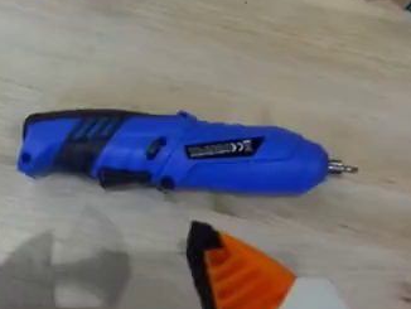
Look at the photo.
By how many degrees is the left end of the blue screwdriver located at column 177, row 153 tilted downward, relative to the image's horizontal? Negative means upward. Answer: -6
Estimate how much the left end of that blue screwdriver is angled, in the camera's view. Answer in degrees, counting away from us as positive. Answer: -8
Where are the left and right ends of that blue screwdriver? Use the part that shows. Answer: column 20, row 135 and column 356, row 173
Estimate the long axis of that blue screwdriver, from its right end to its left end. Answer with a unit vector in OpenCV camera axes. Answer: (-0.98, -0.13, -0.18)
